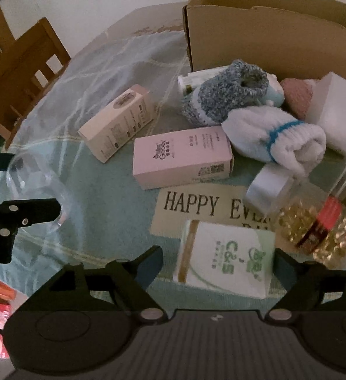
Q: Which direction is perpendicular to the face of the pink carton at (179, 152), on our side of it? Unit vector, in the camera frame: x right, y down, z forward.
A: x=-0.21, y=-0.43, z=-0.88
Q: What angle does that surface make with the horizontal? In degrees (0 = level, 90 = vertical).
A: 3°.
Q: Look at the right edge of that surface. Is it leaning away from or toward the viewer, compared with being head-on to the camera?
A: Toward the viewer.
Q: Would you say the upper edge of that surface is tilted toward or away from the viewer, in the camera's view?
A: Away from the viewer.
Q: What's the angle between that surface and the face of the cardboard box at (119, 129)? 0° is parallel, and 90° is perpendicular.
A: 86°.
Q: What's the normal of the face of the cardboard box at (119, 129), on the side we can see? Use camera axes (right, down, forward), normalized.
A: x=0.74, y=0.57, z=-0.37
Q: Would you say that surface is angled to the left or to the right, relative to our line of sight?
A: To the right.
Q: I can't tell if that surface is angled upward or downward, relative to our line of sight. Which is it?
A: Downward.
